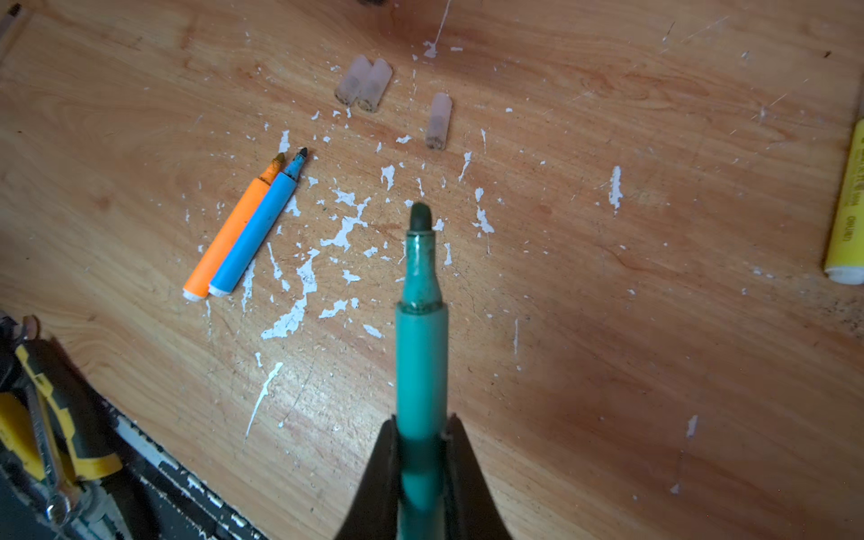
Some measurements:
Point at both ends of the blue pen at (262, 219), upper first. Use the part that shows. (306, 148) and (216, 296)
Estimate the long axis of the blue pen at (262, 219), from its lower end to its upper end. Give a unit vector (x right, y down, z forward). x=0.49, y=-0.87, z=0.11
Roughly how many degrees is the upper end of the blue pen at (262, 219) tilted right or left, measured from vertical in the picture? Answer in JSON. {"direction": "right", "degrees": 31}
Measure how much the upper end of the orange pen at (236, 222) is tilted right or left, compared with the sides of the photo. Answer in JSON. {"direction": "right", "degrees": 33}
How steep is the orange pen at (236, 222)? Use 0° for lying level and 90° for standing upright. 1°.
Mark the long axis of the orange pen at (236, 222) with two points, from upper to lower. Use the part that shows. (282, 152) and (186, 299)
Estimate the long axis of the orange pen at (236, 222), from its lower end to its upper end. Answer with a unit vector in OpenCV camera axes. x=0.50, y=-0.86, z=0.13
